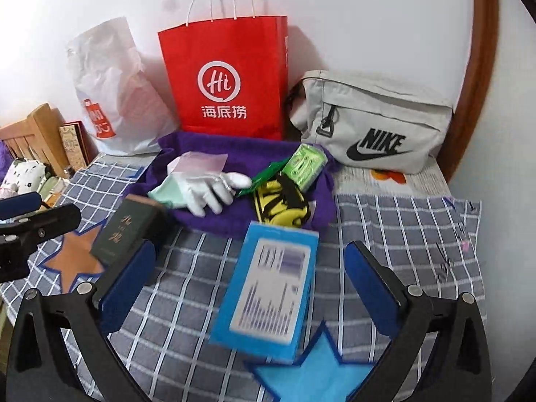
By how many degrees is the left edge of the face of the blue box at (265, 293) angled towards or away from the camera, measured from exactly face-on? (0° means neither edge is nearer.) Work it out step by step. Normal (right, down, forward): [-0.02, -0.62, -0.78]
Result: 1° away from the camera
